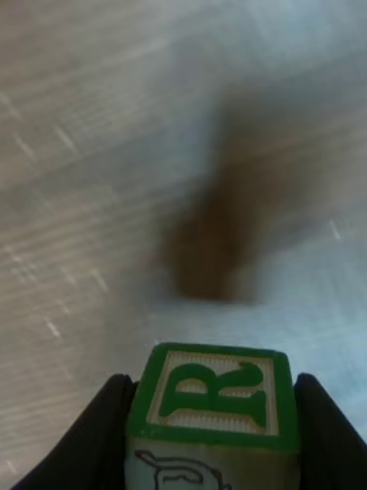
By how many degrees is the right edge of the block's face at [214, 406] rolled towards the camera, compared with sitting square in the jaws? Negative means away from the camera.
-1
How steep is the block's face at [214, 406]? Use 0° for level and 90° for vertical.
80 degrees.
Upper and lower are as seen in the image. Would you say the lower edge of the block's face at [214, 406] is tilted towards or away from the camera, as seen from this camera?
Towards the camera.
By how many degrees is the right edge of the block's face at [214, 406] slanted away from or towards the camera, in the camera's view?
3 degrees away from the camera.
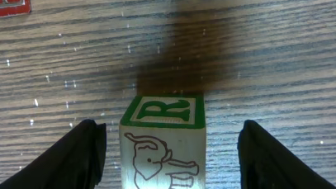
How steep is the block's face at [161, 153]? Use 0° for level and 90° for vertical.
3 degrees.
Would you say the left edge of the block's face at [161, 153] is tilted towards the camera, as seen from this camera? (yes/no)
No.
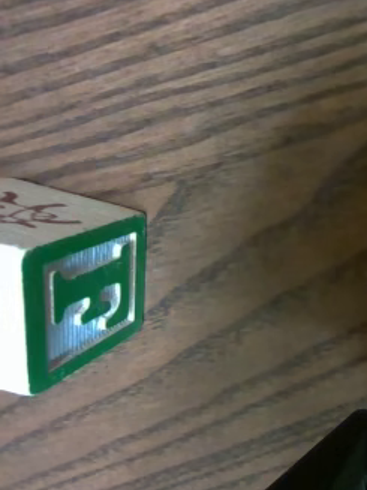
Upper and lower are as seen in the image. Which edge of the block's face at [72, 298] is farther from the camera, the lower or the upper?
The lower edge.
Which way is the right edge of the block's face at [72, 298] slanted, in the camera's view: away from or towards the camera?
Away from the camera.
